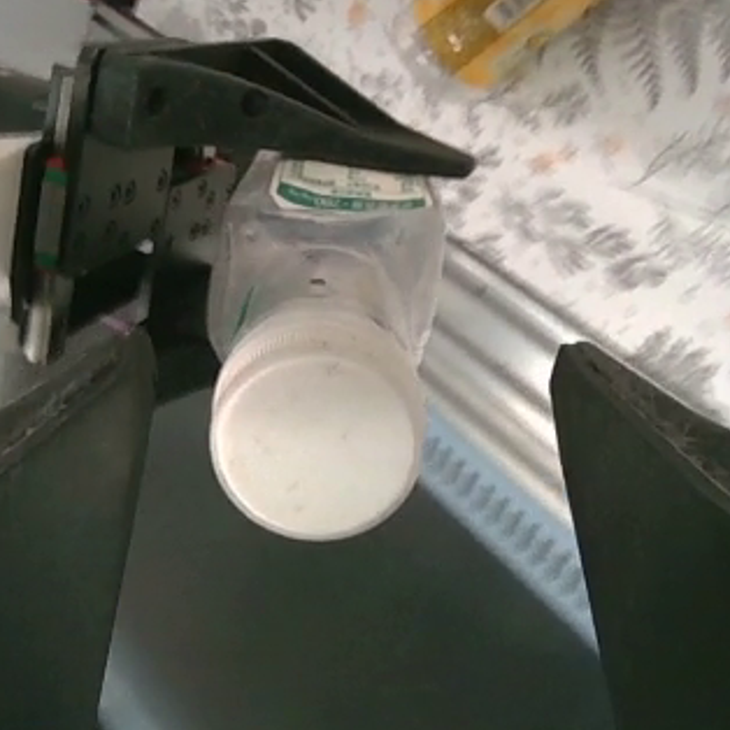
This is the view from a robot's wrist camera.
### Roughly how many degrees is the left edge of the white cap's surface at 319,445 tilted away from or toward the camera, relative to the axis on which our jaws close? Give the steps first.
Normal (right, down, forward): x=-0.03, y=0.30, z=-0.95
Line between the fingertips: x=1.00, y=0.00, z=0.00
Result: away from the camera by 2°

